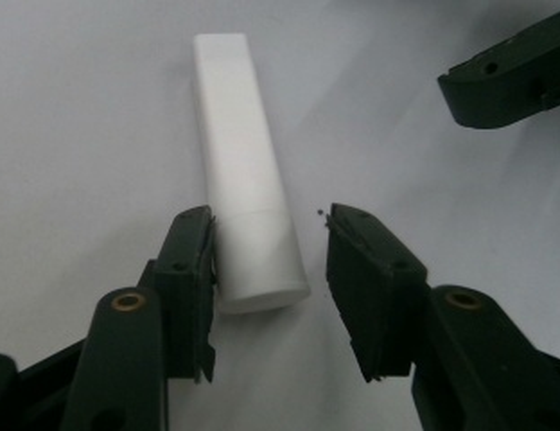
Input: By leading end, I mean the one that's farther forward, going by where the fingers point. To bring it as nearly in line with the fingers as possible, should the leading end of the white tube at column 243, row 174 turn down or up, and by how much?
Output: turn it down by 48°
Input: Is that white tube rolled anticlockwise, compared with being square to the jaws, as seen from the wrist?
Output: yes
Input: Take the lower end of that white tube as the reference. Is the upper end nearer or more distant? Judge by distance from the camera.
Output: more distant
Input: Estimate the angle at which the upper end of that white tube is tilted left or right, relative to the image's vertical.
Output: left by 10°
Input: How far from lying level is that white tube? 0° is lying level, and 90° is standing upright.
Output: 2°
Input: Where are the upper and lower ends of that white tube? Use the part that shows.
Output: column 218, row 31 and column 265, row 309
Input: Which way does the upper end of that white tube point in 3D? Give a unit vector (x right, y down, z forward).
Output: [-0.18, -0.90, 0.39]
